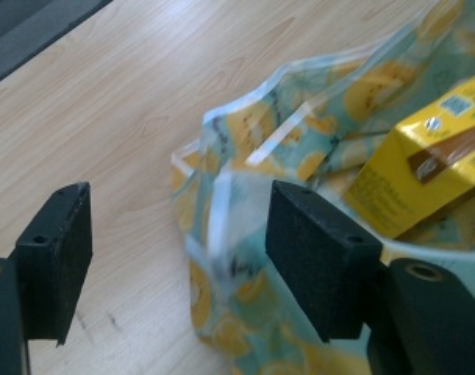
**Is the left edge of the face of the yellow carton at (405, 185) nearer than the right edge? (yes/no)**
No

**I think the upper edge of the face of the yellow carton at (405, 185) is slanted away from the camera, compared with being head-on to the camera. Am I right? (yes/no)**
No

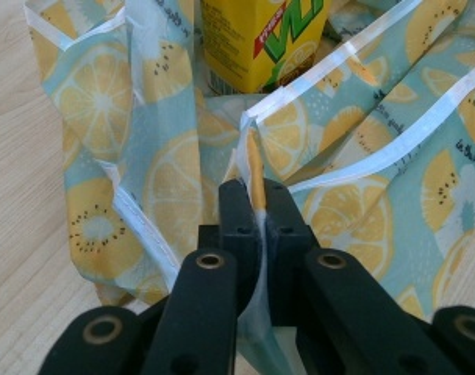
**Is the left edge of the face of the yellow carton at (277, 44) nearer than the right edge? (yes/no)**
Yes

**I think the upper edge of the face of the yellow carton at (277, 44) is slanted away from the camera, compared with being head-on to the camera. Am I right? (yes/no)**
No

